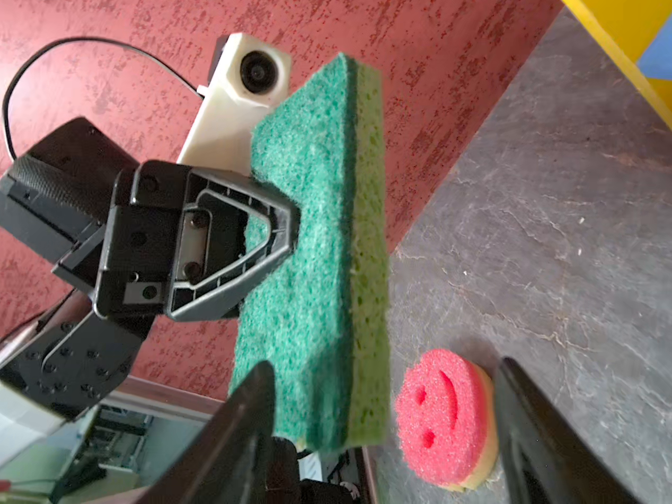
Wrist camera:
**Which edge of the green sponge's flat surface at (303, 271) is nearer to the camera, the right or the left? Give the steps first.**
Normal (right, down, forward): (-0.81, -0.10, -0.58)
Result: The right edge

